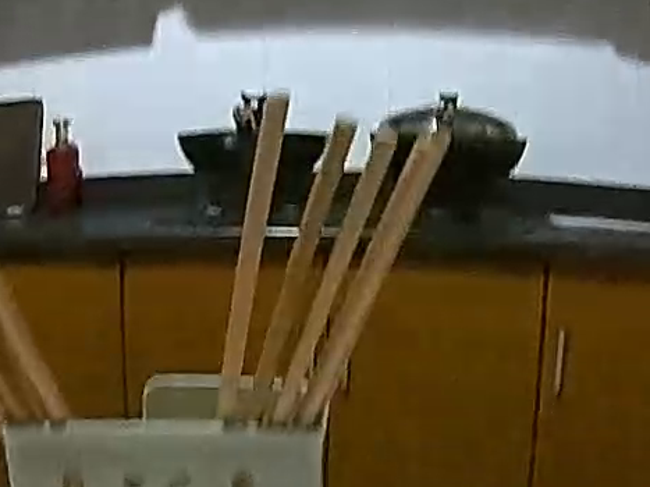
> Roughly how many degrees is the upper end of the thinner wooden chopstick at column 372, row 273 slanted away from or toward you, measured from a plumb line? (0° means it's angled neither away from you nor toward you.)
22° toward
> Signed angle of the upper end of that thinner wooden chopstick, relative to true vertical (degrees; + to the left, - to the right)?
-21
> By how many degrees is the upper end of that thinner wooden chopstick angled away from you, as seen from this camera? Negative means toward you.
-28
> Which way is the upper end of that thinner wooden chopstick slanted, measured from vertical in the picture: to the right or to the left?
right
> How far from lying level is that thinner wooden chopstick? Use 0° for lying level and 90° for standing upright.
61°
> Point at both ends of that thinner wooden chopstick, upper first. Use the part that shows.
column 441, row 124 and column 306, row 424
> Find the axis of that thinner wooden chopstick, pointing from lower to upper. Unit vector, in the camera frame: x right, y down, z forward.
(0.33, -0.83, -0.44)
